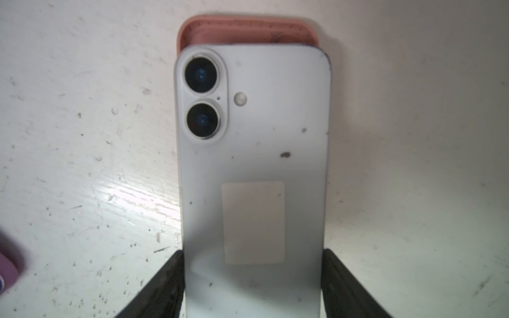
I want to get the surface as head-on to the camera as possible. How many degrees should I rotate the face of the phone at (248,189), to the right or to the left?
turn it left by 1 degree
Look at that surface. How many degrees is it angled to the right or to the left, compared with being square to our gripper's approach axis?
right by 2 degrees
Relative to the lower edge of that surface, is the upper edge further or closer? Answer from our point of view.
closer
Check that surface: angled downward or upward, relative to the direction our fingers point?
up
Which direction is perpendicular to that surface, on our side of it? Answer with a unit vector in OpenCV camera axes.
(0.04, 0.13, -0.99)
